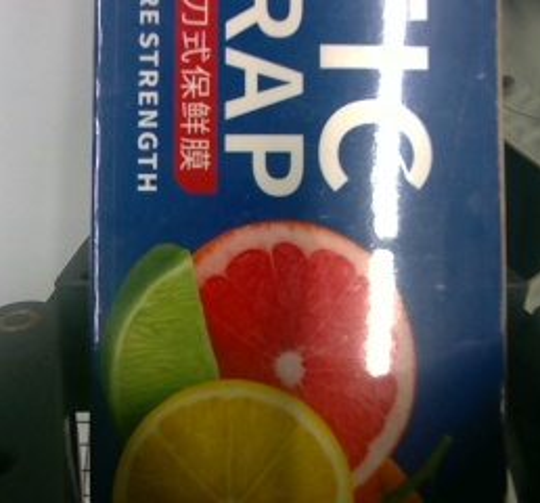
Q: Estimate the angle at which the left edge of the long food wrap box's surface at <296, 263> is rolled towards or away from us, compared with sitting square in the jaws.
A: 0°
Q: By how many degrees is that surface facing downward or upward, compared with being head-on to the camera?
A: 4° down
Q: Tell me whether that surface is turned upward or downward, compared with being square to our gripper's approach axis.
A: up
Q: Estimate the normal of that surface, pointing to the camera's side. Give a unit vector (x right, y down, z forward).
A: (0.08, 0.05, -1.00)
